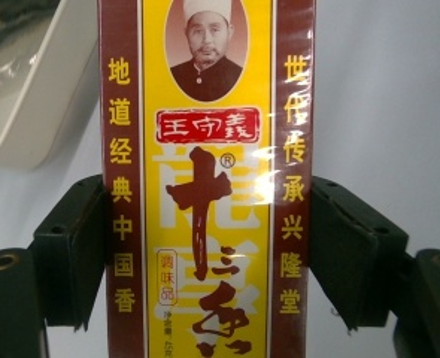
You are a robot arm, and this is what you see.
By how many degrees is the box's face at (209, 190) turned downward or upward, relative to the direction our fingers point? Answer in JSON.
{"direction": "up", "degrees": 12}

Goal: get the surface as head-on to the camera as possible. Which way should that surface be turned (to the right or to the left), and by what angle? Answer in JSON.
{"turn": "left", "degrees": 3}

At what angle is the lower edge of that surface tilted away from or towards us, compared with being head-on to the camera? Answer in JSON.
{"direction": "away", "degrees": 7}

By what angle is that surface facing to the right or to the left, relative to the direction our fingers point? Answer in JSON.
{"direction": "left", "degrees": 3}

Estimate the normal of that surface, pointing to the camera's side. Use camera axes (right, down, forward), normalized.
(0.09, 0.09, -0.99)

